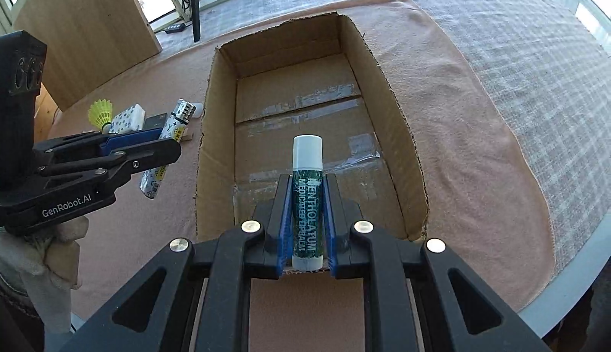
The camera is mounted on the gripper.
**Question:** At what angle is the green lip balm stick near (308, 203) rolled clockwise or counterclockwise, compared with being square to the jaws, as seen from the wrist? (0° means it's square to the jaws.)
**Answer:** 1° CCW

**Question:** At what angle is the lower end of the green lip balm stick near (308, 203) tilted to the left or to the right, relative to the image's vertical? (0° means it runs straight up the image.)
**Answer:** 0°

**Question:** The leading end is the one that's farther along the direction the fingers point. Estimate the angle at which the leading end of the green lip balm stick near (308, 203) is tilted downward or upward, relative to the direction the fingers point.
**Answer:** 58° up

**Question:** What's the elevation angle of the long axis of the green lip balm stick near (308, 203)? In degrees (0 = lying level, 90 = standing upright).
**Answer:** 16°

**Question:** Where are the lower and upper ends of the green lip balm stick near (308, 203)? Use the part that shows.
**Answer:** (308, 272) and (307, 134)

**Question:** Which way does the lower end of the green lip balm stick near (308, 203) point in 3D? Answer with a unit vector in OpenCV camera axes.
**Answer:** x=0.01, y=1.00, z=-0.07

